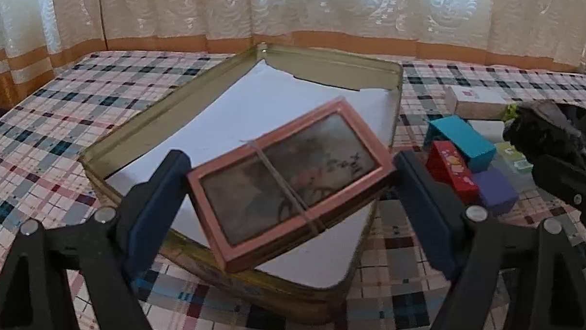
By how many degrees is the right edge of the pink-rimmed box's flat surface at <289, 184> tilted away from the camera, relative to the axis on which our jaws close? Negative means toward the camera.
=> -2
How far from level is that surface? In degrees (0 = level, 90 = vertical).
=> 27 deg
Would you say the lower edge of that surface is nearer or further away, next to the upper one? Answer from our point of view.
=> nearer
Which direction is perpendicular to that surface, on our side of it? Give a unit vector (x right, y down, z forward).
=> x=-0.01, y=-0.37, z=-0.93
